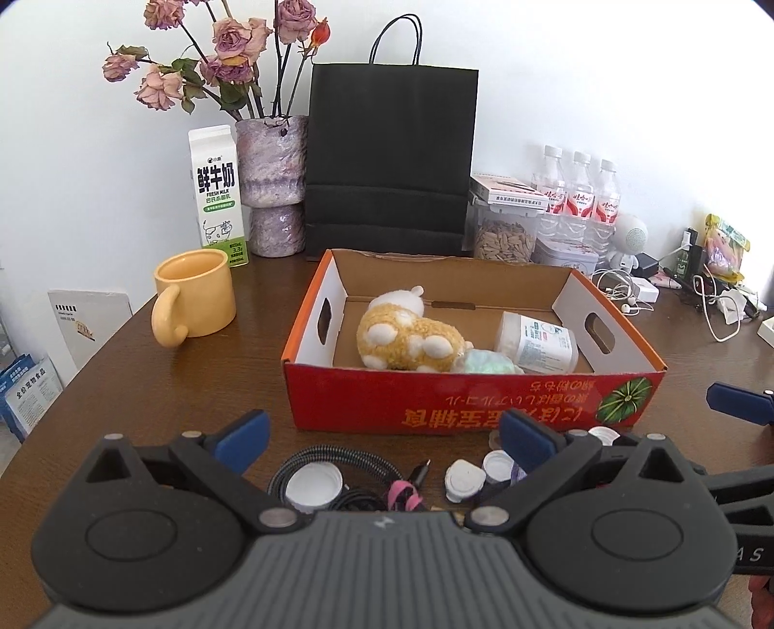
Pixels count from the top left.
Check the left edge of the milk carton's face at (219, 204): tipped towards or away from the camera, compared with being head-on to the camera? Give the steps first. Normal (right, down, forward): [0.55, 0.43, -0.71]
Result: Towards.
